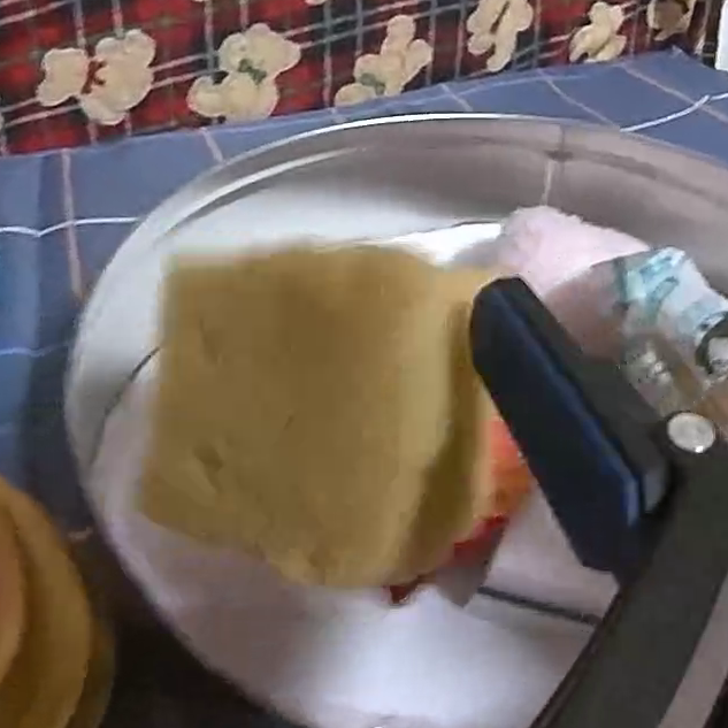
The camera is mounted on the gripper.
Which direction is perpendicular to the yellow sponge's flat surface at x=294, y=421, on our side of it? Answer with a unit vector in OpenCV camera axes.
x=-0.28, y=0.12, z=-0.95
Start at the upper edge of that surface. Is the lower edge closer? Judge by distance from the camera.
No.
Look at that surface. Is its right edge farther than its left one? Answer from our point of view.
No.
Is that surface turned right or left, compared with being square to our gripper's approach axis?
Left.
